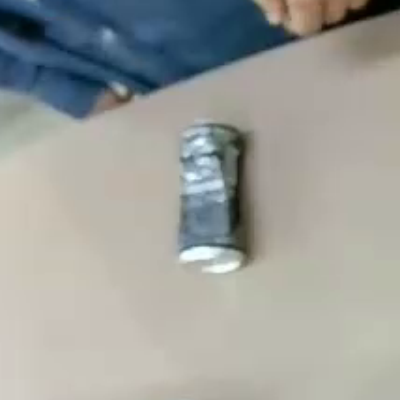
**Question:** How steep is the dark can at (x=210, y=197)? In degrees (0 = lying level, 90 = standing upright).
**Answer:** 1°

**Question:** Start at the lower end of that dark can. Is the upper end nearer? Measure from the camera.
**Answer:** no

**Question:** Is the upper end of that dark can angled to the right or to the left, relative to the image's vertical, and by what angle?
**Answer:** 1° left

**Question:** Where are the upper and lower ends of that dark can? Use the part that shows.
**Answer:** (x=210, y=122) and (x=212, y=272)

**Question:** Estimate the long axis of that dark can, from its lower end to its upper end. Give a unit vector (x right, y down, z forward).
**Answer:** x=-0.02, y=-0.95, z=0.31

